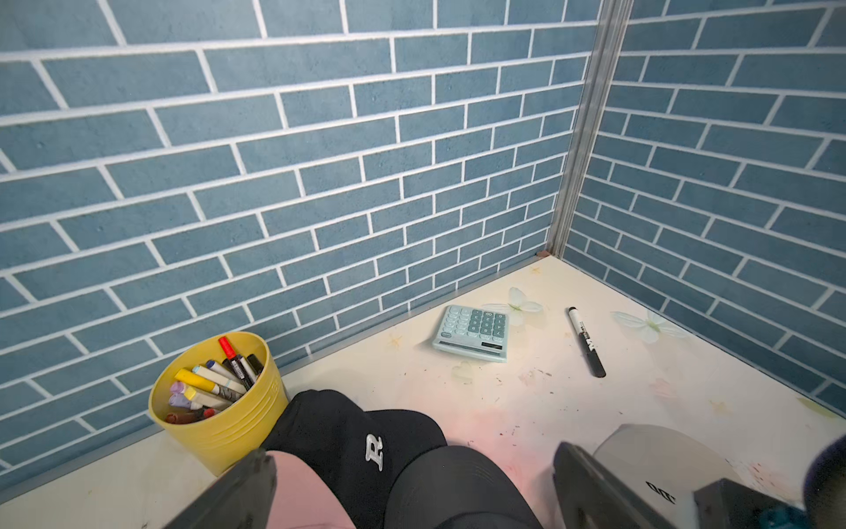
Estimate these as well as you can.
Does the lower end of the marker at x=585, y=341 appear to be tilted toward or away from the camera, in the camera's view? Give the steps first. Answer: Ends: lower x=601, y=377; upper x=571, y=307
Axis, upper to lower (right, down, forward): [-0.05, 0.61, -0.79]
Result: Toward
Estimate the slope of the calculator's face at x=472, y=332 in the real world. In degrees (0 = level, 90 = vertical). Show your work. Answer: Normal (right, down, forward): [0.02, -0.90, -0.44]
Up: [-0.02, -0.82, -0.57]
Result: 9 deg
